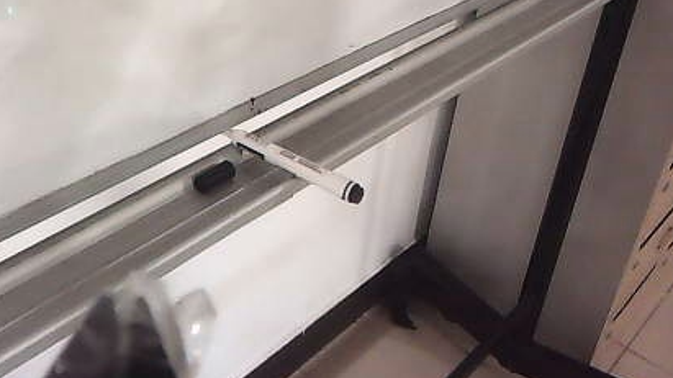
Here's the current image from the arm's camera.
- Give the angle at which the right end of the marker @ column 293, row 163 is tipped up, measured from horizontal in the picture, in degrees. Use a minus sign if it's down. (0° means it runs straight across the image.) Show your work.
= Ends: right column 362, row 196; left column 227, row 132
Result: -25
